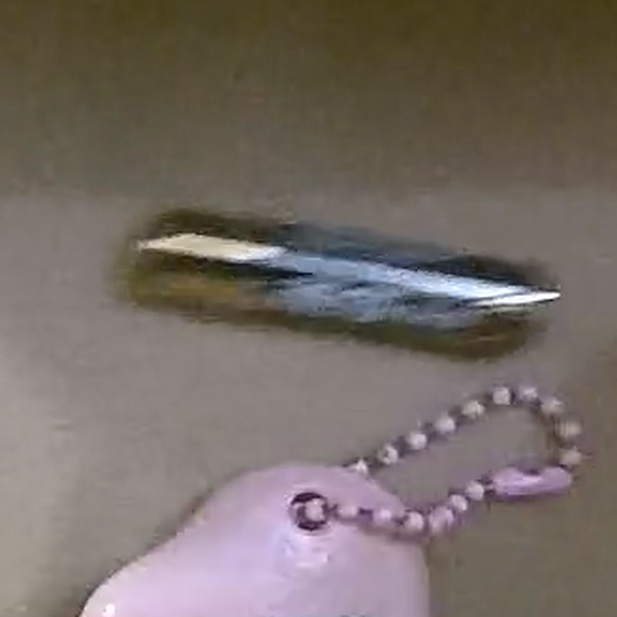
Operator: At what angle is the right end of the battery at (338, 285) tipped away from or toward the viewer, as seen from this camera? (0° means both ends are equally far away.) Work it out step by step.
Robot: Ends: right (553, 323); left (122, 249)
Axis, left to right (right, down, forward): (0.99, 0.17, 0.03)
Result: 3° away
